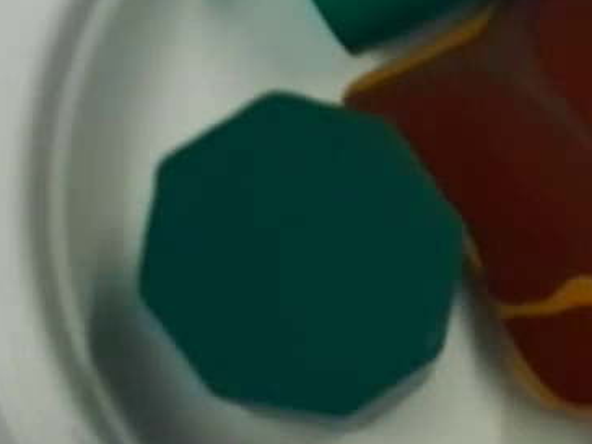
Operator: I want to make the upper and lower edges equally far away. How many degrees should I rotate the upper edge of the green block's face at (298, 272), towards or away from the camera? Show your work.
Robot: Normal (right, down, forward): [-0.15, -0.15, -0.98]
Result: Turn it 6 degrees towards the camera.
